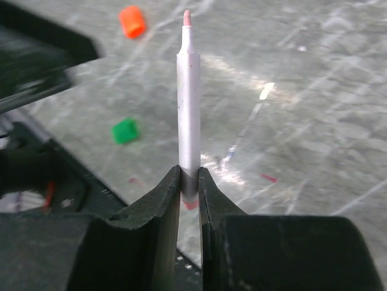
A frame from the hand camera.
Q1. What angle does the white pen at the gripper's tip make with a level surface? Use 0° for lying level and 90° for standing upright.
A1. 15°.

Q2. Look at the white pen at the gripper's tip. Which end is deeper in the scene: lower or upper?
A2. Lower.

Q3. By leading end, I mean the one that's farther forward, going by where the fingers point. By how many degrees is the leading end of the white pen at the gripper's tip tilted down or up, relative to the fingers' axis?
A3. Up by 55°.

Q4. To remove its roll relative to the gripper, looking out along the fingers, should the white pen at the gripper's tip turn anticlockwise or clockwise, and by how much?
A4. 0°.

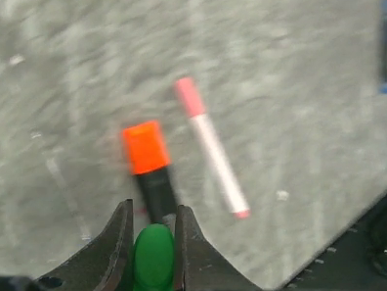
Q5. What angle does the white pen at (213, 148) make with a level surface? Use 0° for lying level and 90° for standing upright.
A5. 0°.

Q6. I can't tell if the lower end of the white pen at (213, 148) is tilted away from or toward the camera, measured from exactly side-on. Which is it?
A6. Away.

